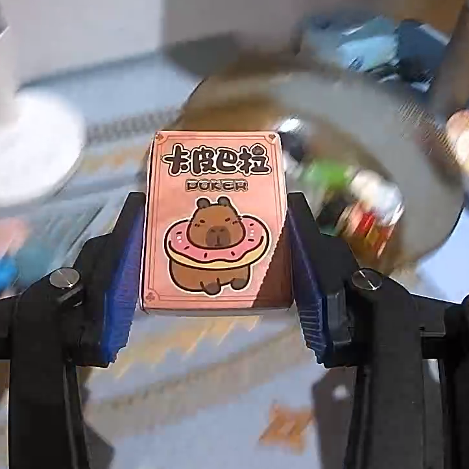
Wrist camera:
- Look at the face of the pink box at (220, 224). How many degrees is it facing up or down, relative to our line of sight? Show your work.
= Normal (right, down, forward): x=0.07, y=-0.23, z=-0.97
Result: 15 degrees up
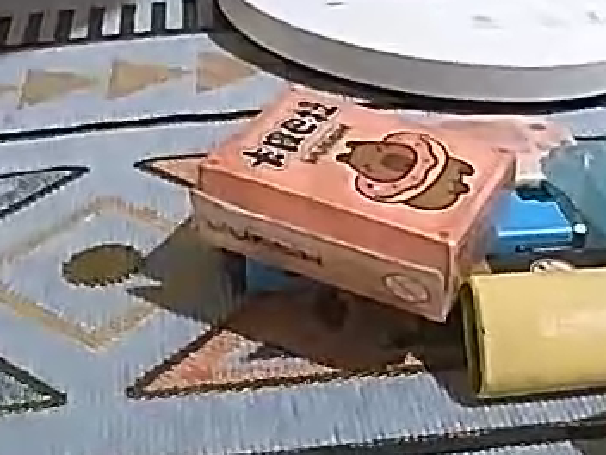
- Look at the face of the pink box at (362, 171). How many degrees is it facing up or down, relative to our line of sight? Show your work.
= Normal (right, down, forward): x=0.03, y=-0.80, z=-0.60
Result: 57 degrees up
